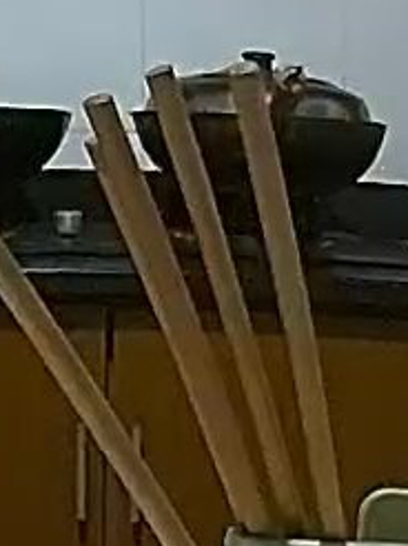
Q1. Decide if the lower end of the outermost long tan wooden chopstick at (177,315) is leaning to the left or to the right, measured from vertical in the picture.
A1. To the right.

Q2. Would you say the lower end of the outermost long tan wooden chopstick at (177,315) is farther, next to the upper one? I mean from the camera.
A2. Yes.

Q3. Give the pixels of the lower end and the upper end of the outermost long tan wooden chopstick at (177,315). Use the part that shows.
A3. (259,537) and (88,97)

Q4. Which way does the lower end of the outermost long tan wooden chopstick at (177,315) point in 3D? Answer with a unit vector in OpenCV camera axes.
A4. [0.31, 0.88, 0.35]

